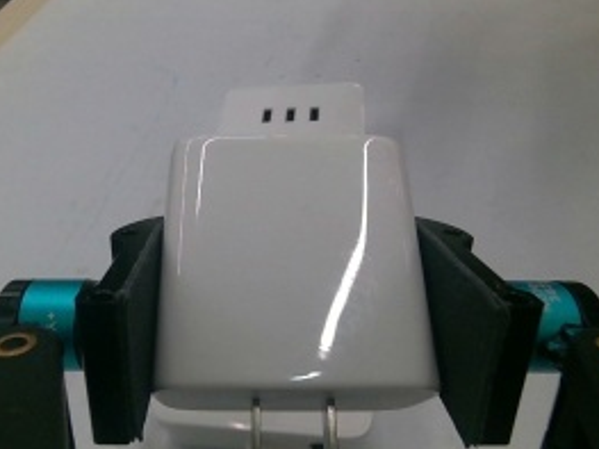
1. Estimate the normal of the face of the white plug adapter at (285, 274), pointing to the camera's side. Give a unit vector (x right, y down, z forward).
(0.00, -0.38, -0.93)
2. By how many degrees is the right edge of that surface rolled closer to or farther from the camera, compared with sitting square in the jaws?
closer to the camera by 6 deg
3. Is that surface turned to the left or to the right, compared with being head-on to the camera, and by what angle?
to the left by 1 deg
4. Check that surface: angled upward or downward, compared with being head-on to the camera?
upward
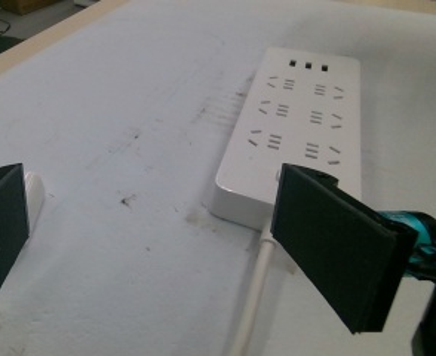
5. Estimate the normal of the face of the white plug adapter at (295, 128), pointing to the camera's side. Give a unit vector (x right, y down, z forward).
(0.16, -0.68, -0.71)
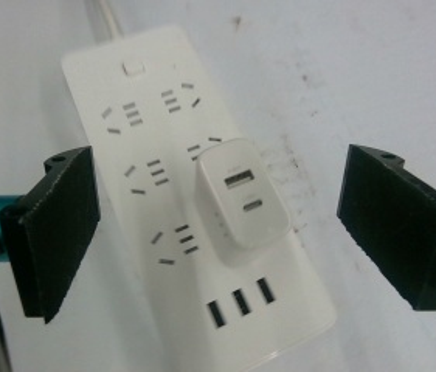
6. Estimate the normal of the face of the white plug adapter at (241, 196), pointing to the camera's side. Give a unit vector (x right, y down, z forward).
(0.07, -0.37, -0.93)
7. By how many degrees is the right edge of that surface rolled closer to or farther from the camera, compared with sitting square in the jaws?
closer to the camera by 1 deg
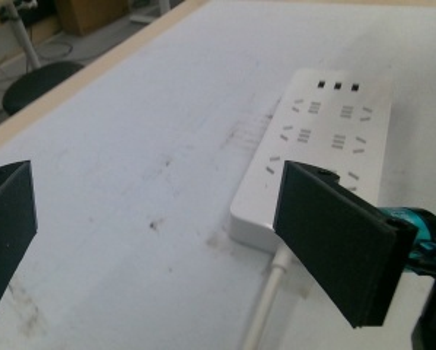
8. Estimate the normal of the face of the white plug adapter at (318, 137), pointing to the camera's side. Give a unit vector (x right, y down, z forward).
(0.00, -0.70, -0.72)
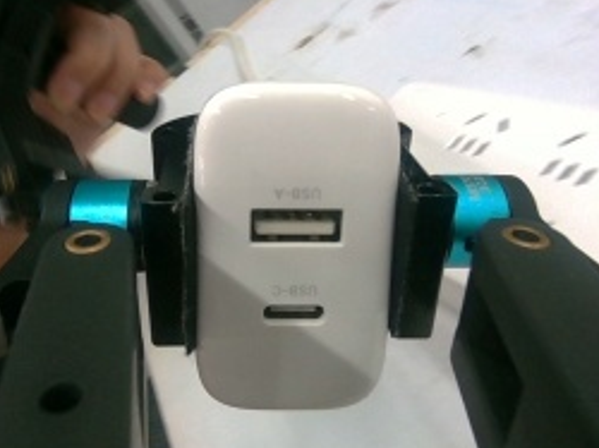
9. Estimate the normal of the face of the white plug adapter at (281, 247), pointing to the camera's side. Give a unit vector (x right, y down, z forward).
(0.08, 0.28, -0.96)
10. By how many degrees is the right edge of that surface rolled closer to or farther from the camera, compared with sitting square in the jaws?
closer to the camera by 2 deg
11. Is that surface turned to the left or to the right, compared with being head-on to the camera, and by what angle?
to the right by 3 deg
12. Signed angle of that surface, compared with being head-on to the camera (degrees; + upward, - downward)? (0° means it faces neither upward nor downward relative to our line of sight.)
-19
